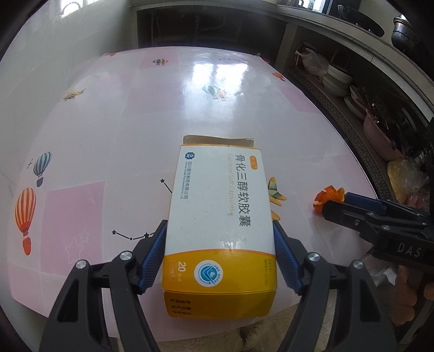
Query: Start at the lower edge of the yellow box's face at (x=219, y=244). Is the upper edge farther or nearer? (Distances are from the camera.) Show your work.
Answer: Normal (right, down, forward): [0.05, -0.61, -0.79]
Result: farther
